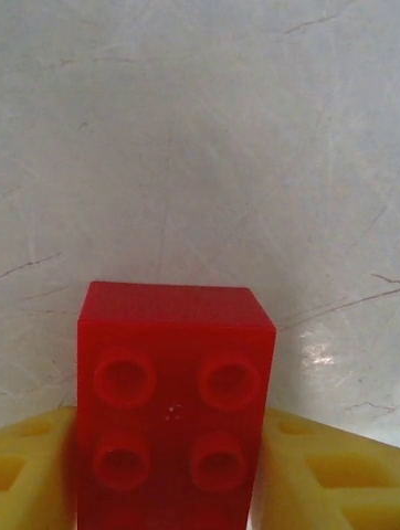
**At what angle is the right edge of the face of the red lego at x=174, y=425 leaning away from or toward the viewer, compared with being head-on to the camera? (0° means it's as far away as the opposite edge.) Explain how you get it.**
Normal (right, down, forward): (0.13, 0.26, -0.96)
Result: Away by 5 degrees.

